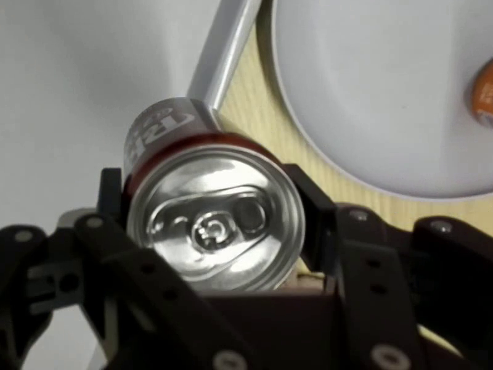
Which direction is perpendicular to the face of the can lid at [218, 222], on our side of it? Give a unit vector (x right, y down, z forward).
(0.20, 0.21, -0.96)
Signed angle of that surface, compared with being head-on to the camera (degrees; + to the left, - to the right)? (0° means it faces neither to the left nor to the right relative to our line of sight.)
-9
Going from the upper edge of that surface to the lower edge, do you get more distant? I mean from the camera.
yes
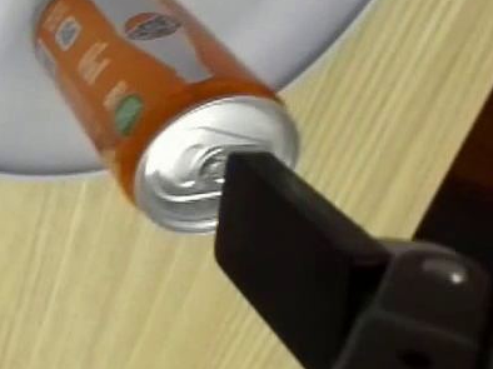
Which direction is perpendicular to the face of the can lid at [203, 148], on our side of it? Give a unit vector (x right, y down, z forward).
(0.46, 0.54, -0.71)
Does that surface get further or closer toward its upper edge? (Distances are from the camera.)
closer
